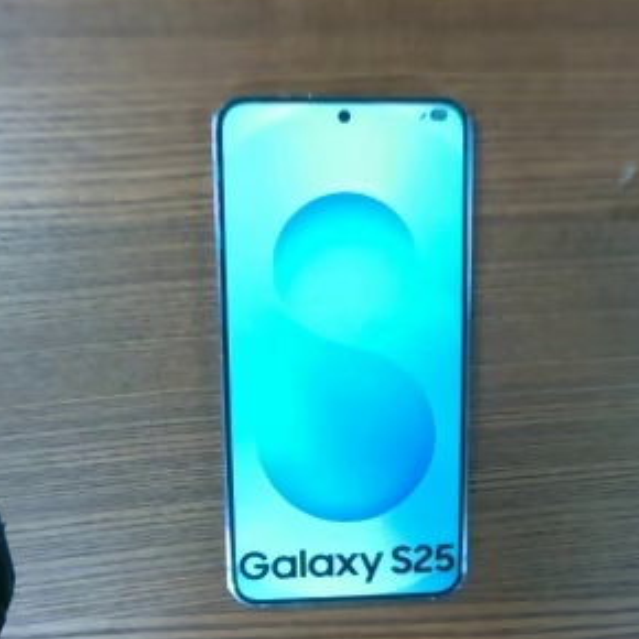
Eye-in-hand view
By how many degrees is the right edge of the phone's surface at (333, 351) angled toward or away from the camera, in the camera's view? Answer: away by 4°
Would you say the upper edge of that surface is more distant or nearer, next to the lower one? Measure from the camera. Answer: nearer
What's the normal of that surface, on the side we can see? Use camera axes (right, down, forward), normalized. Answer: x=0.04, y=0.17, z=-0.99
